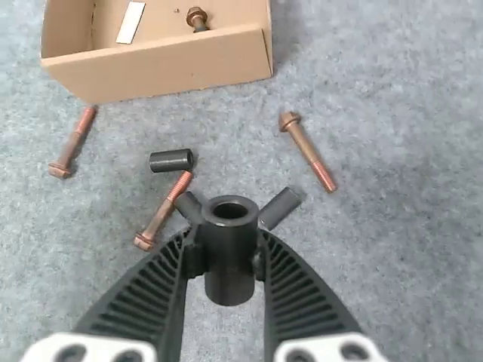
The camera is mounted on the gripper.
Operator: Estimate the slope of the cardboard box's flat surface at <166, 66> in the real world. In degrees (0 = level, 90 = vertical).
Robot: 89°
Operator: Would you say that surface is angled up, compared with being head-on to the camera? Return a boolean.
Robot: false
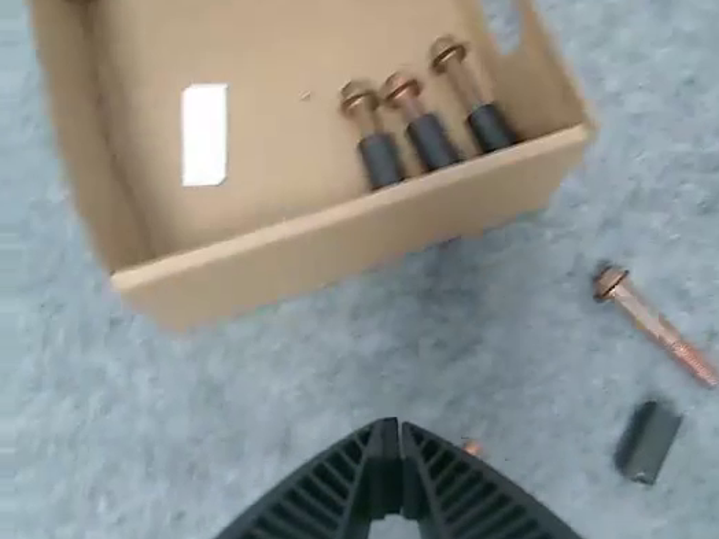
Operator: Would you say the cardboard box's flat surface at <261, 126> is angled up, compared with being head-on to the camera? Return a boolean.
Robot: true
